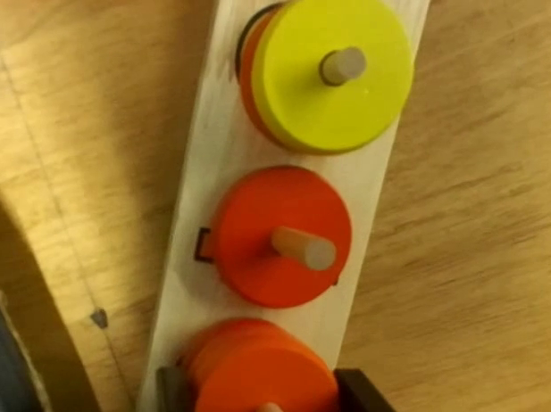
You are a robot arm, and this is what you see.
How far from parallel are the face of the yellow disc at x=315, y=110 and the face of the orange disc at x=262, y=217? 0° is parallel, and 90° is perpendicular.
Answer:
3°
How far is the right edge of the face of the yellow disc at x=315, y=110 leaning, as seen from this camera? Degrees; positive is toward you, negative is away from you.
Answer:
-17
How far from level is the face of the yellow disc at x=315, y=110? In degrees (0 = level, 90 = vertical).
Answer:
2°
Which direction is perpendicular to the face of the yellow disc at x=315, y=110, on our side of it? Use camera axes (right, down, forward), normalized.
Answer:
x=0.24, y=0.04, z=-0.97
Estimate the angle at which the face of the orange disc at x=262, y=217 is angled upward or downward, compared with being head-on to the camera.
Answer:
1° down
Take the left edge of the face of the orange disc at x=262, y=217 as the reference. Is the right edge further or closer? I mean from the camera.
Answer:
Further
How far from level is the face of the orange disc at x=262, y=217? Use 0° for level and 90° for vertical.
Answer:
3°
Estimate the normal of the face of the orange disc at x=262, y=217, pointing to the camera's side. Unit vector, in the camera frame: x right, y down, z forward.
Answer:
x=0.27, y=0.01, z=-0.96
